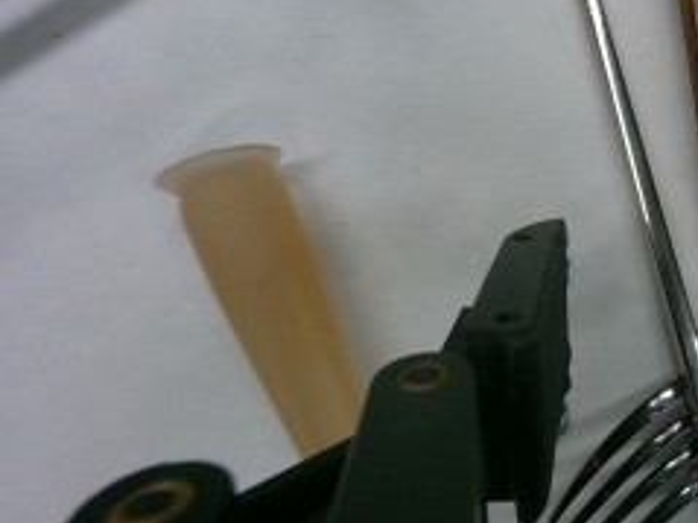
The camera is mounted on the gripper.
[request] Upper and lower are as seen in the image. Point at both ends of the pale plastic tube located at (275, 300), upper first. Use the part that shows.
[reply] (215, 151) and (334, 442)
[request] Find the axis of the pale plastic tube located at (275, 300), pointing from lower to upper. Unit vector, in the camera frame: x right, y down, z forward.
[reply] x=-0.35, y=-0.94, z=0.01
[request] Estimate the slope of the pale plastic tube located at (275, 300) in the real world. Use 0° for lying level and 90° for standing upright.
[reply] 5 deg
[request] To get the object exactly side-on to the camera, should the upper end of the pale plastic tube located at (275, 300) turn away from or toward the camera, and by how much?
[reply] 0 deg
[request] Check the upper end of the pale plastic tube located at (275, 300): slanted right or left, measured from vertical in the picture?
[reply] left
